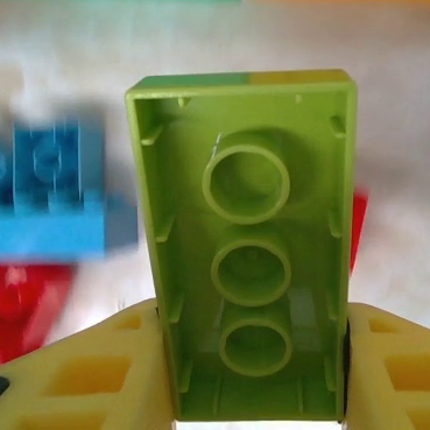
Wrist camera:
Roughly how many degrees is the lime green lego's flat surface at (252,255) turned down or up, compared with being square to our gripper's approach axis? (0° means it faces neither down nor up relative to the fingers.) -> 8 deg up
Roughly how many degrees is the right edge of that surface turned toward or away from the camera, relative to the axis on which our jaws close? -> 3 deg toward
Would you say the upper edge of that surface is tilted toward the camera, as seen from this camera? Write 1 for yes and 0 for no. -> 1
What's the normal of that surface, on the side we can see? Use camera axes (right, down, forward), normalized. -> (-0.12, 0.43, -0.90)
